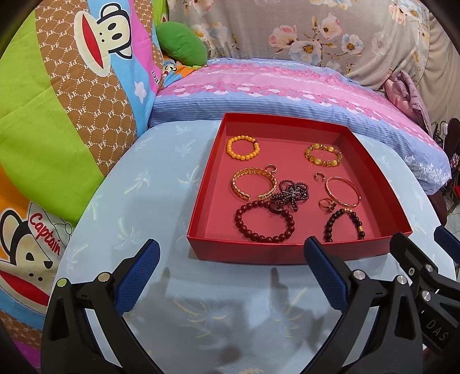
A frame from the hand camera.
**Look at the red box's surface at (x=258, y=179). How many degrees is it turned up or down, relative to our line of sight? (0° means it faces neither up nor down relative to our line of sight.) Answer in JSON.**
{"direction": "up", "degrees": 46}

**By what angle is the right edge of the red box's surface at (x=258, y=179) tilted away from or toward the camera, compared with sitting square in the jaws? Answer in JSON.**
{"direction": "toward", "degrees": 2}

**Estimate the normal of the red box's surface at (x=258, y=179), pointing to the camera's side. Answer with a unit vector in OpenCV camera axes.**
x=-0.02, y=-0.69, z=-0.73

